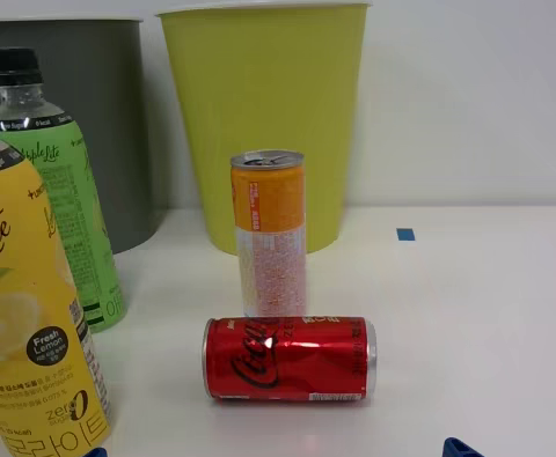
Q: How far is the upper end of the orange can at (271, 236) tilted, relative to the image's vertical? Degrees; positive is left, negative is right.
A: 4
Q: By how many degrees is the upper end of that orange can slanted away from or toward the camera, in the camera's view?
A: Toward the camera by 24°.
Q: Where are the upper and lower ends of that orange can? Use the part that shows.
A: (265, 150) and (276, 316)
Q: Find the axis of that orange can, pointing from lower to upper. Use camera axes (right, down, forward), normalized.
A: [-0.05, -0.93, -0.37]
